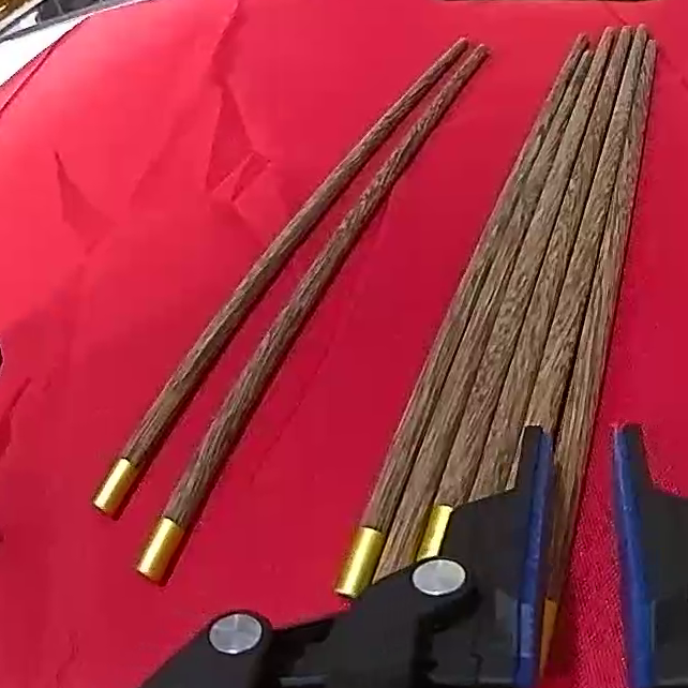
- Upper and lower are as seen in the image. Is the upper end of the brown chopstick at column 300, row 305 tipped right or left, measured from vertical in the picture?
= Right
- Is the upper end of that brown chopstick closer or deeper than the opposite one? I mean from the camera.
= Deeper
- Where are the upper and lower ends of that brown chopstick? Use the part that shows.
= column 484, row 48 and column 148, row 578
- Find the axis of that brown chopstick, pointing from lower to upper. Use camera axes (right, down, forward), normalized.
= (0.43, -0.75, 0.50)
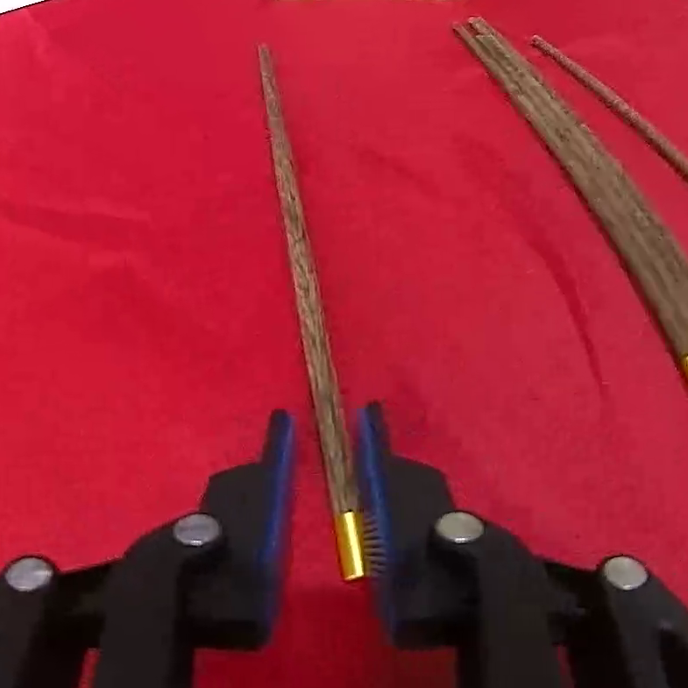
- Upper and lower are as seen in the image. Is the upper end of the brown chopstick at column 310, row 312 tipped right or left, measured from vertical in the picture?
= Left
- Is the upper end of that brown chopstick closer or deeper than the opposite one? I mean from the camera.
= Deeper
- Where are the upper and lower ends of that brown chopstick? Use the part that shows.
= column 262, row 45 and column 360, row 578
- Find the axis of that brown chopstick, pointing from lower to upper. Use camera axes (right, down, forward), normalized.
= (-0.18, -0.82, 0.54)
